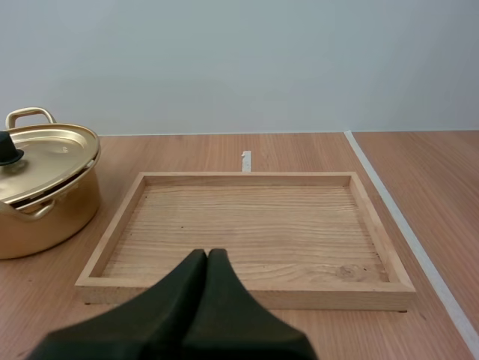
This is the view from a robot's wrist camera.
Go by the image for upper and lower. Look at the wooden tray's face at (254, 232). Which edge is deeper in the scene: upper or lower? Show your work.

Normal (right, down, forward): (-0.03, -0.81, -0.58)
Result: the upper edge

